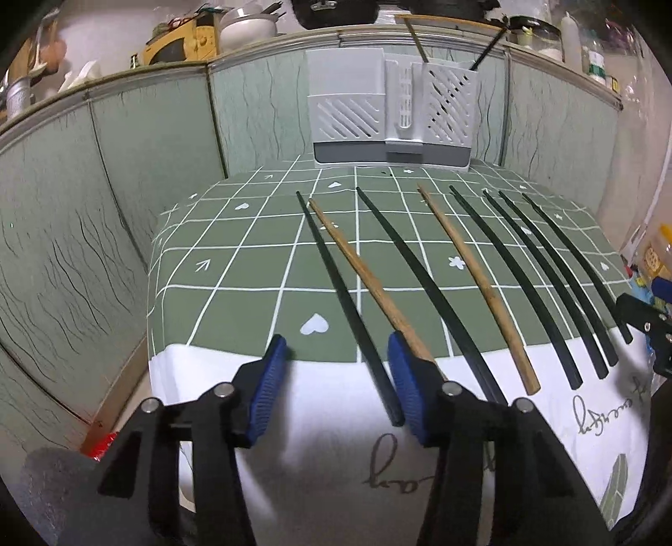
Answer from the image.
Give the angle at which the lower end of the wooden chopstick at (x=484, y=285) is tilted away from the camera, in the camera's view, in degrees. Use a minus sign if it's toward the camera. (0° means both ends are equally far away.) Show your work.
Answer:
Ends: lower (x=535, y=392); upper (x=417, y=185)
Axis, upper to lower (right, down, forward): [0.03, 0.65, -0.76]
Result: -46
